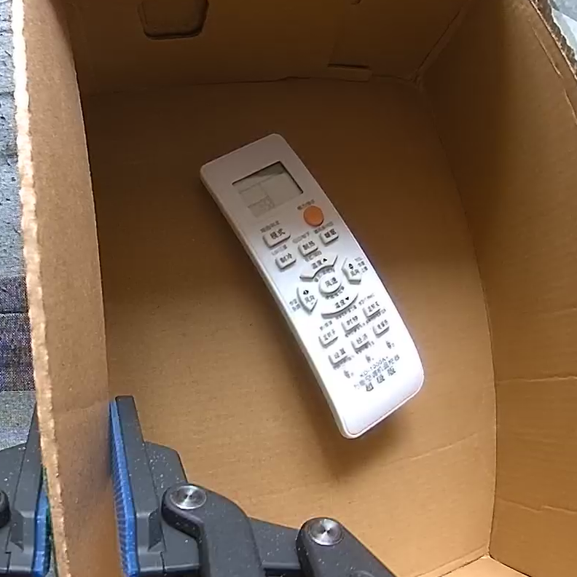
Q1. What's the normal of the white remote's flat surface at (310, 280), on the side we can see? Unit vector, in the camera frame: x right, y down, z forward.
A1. (0.24, -0.27, -0.93)

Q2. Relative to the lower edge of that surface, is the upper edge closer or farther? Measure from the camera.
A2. farther

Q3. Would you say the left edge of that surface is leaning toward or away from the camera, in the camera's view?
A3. toward

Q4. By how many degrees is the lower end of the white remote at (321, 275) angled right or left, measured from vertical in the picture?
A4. right by 29 deg

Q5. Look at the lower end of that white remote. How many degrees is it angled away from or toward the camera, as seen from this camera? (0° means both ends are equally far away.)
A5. toward by 7 deg

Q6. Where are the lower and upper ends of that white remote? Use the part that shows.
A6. (390, 418) and (236, 141)

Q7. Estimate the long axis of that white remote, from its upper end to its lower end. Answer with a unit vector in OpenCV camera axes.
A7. (0.49, 0.86, -0.13)

